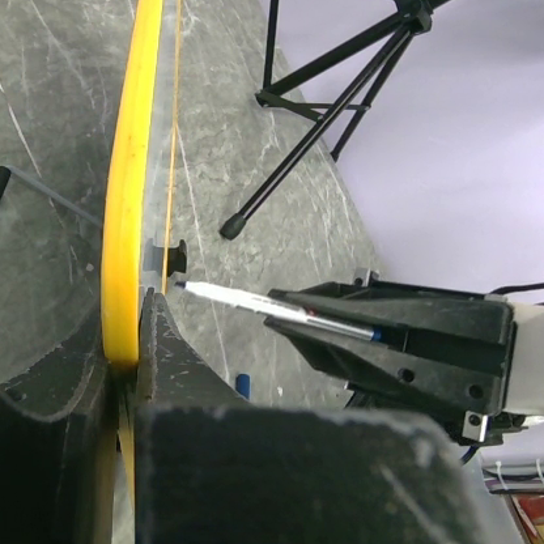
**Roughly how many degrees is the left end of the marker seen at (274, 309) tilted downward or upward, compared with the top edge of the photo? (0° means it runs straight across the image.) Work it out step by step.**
Ends: left (177, 282); right (379, 338)
Result: 15 degrees up.

